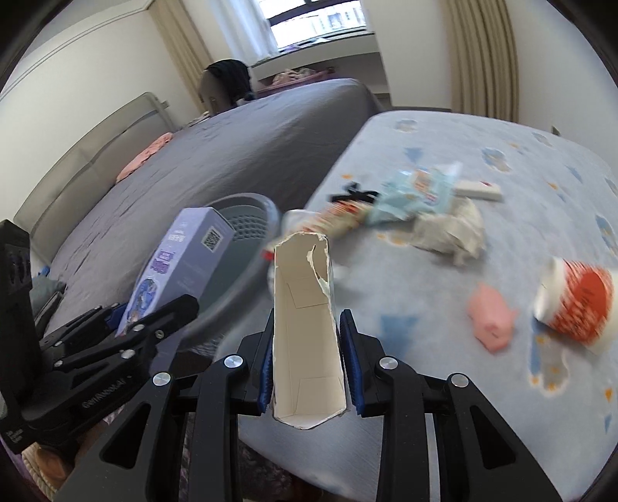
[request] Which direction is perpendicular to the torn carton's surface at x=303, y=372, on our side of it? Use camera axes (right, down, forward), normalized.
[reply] [-0.07, -0.61, -0.79]
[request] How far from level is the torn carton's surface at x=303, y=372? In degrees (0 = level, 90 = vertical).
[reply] 13 degrees.
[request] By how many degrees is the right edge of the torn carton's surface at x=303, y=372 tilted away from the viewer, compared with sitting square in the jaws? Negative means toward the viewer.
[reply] -4
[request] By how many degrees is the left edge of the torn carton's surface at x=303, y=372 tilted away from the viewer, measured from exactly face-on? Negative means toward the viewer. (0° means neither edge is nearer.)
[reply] 5
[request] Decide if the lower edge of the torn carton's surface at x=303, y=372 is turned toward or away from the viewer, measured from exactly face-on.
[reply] Toward.
